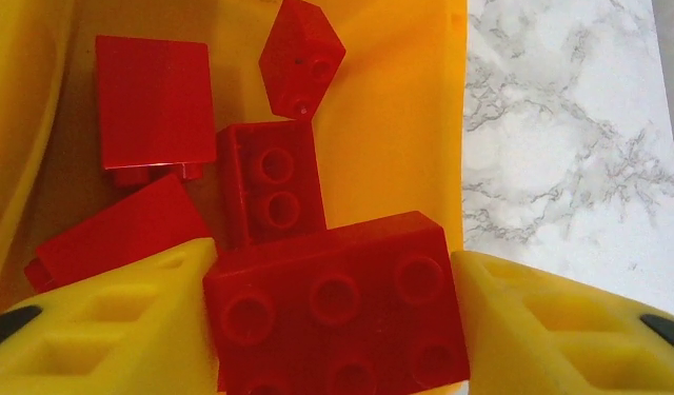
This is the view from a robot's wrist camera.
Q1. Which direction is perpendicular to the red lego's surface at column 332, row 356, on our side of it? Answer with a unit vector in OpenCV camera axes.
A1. (0.14, 0.12, -0.98)

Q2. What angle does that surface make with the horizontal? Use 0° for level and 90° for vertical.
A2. 24 degrees

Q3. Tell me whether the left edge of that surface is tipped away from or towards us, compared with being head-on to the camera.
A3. towards

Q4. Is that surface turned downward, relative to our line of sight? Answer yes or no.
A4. yes

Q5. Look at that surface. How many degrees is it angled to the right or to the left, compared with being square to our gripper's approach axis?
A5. 10 degrees right

